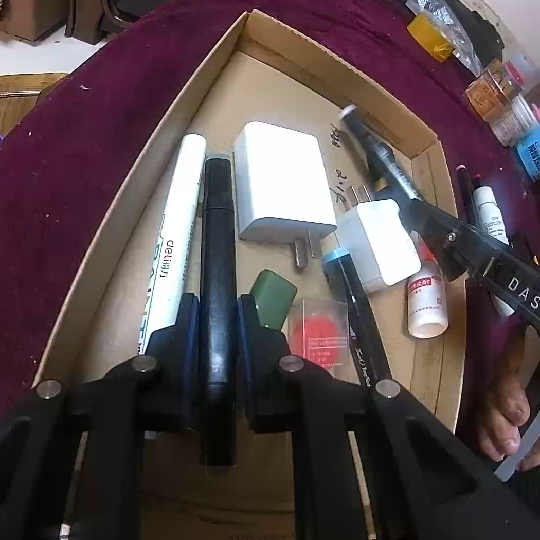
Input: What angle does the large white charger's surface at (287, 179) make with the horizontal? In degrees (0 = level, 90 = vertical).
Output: 1°
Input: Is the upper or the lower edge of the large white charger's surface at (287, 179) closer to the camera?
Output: lower
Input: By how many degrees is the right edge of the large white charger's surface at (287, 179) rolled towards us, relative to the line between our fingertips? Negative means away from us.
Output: -18
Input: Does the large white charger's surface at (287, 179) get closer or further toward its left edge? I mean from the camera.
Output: closer
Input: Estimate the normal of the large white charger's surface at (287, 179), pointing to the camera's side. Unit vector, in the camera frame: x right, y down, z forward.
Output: (0.46, -0.26, -0.85)
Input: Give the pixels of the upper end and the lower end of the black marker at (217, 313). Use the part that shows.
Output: (218, 158) and (216, 466)
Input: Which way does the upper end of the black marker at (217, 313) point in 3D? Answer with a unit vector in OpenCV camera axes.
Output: (-0.08, -0.90, 0.43)
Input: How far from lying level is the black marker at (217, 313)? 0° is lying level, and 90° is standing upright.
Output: 11°
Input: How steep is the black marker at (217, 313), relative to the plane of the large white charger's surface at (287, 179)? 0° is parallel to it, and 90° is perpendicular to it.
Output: 10°
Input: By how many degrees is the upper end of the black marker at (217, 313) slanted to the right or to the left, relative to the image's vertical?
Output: 0°
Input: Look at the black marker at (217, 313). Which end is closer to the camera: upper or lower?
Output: lower
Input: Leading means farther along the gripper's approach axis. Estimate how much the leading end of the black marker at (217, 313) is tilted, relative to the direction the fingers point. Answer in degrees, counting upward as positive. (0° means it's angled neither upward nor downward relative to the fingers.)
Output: 39
